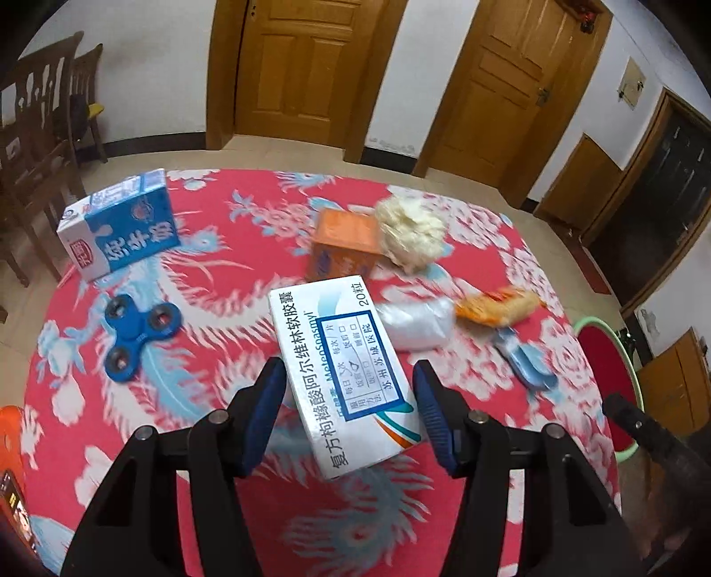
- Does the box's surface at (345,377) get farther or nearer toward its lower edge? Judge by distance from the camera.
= Nearer.
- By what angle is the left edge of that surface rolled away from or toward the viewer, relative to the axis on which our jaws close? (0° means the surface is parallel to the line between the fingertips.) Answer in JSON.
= {"direction": "toward", "degrees": 12}
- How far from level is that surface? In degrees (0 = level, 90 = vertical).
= 4°.
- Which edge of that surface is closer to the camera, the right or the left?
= The left edge.
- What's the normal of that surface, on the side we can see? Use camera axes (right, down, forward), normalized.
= [0.23, -0.55, -0.80]
